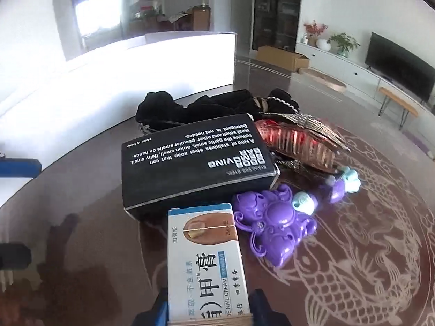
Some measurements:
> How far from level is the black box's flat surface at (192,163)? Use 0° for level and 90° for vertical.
18 degrees
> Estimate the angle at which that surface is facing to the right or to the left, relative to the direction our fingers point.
3 degrees to the left
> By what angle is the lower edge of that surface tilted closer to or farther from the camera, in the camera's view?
32 degrees closer to the camera
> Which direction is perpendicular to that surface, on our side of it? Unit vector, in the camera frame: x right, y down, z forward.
x=0.00, y=-0.53, z=-0.85
